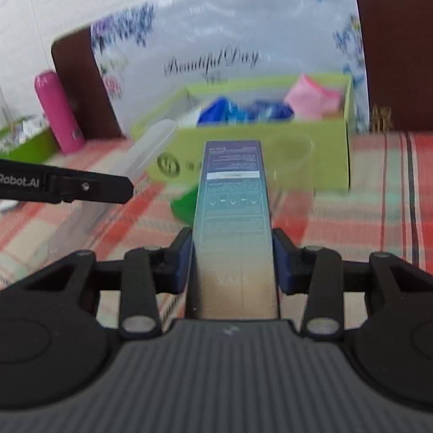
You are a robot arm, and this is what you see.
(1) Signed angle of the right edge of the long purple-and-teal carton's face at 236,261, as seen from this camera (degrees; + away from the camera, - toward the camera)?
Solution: -4
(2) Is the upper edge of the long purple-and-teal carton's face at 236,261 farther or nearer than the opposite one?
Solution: Farther.
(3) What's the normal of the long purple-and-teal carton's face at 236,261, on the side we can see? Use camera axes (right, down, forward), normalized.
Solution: x=-0.11, y=-0.70, z=-0.71
